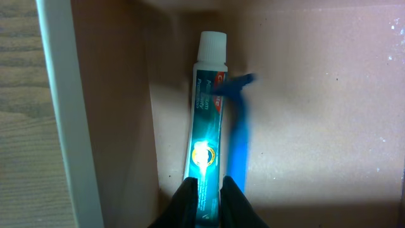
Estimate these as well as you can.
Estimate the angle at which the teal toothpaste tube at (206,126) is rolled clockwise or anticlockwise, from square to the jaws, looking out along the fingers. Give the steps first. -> Ends: upper (209,31); lower (203,226)
Axis, lower to upper (right, down, forward): x=0.02, y=-0.99, z=-0.16
Fingers: x=0.01, y=-0.44, z=0.90
Result: 1° clockwise
